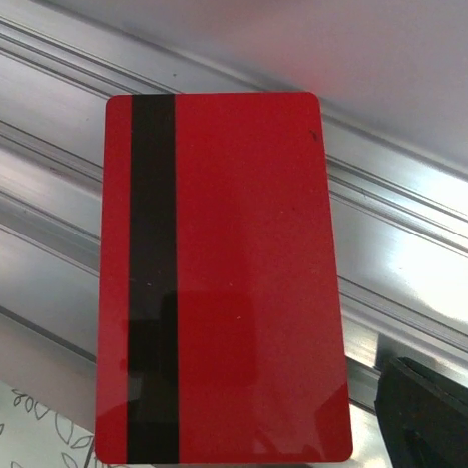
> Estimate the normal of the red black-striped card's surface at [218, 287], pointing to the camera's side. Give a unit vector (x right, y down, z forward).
[0.10, -0.24, -0.96]
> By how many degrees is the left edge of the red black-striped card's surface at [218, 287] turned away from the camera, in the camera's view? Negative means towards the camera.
-4
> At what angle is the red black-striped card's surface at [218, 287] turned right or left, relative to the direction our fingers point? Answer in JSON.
{"direction": "right", "degrees": 1}
